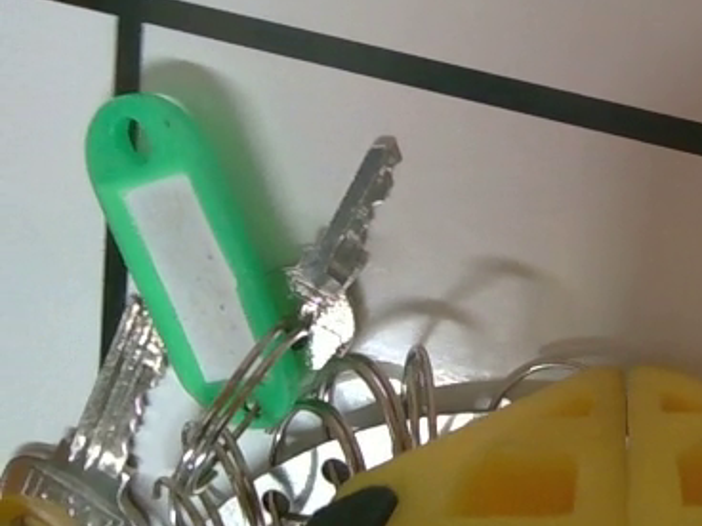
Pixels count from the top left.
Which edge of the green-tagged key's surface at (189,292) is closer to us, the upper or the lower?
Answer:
Upper.
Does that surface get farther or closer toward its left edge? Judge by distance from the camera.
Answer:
Farther.
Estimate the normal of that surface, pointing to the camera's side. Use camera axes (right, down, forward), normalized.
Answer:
(-0.33, 0.34, -0.88)
